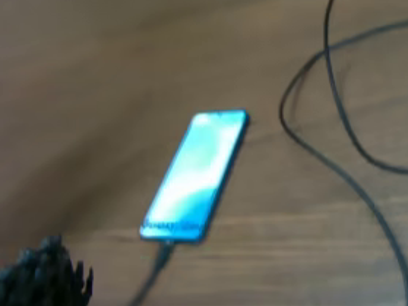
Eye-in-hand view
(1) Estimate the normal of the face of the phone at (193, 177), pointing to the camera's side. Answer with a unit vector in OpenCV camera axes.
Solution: [-0.50, -0.58, -0.64]
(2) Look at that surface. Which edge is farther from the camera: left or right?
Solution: The left edge
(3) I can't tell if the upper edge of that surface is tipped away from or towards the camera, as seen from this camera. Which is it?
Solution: Away from the camera
